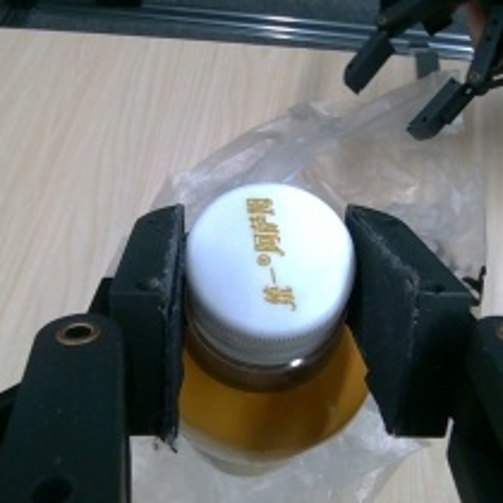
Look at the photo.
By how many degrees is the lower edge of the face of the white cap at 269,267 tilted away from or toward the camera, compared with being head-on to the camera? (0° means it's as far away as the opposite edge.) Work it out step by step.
Normal (right, down, forward): (0.07, -0.52, -0.85)
Result: 30° toward
